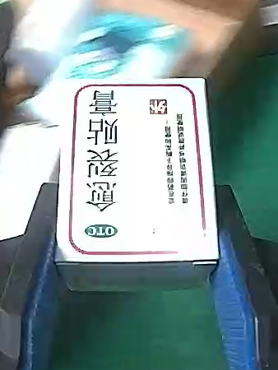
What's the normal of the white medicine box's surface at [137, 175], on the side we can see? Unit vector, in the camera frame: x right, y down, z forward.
x=0.02, y=-0.41, z=-0.91
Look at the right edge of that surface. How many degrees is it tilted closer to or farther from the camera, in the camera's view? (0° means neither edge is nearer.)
Farther from the camera by 1 deg.
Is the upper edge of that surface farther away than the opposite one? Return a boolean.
True
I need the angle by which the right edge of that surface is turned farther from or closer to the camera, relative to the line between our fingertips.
0 deg.
